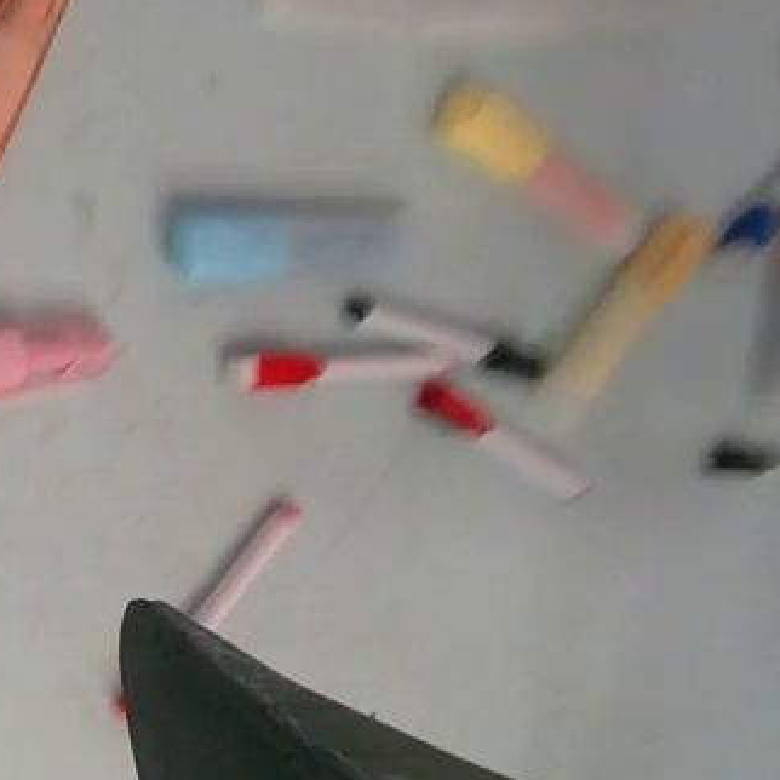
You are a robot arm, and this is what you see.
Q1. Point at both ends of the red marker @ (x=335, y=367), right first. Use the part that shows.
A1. (x=456, y=360) and (x=224, y=373)

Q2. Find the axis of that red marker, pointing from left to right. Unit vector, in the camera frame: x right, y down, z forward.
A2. [0.62, -0.03, 0.78]

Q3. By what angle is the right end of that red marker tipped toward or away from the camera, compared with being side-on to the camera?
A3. 49 degrees away from the camera

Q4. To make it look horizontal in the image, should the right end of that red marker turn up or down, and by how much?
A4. Turn it 3 degrees down

